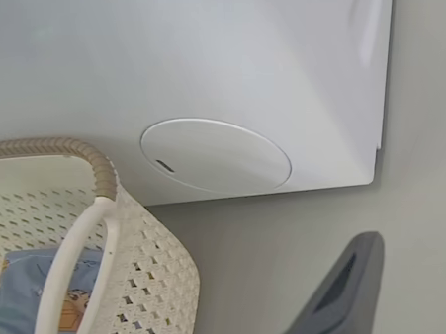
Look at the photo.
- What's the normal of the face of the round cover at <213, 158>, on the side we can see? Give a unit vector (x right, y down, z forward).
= [-0.21, 0.85, -0.48]
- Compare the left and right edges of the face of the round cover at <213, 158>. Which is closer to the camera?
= the right edge
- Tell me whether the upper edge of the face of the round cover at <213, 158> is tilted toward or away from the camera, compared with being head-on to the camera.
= toward the camera
